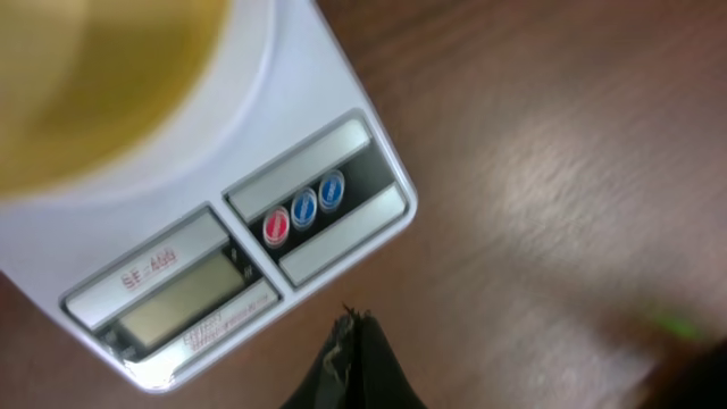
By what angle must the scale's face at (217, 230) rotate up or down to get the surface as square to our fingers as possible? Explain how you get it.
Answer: Normal (right, down, forward): [0.32, 0.25, -0.91]
Fingers: [0.00, -0.44, 0.90]
Result: turn it 11 degrees down
